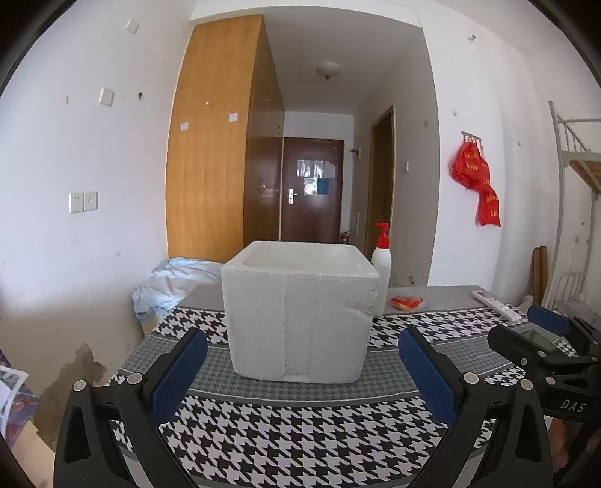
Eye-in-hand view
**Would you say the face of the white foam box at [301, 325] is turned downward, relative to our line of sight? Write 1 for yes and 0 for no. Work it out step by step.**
Normal (right, down, forward): (-0.05, 0.19, -0.98)
Result: 1

